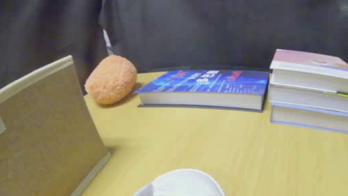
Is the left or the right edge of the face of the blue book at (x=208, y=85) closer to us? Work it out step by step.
Normal (right, down, forward): (-0.19, -0.91, -0.37)
Result: Right
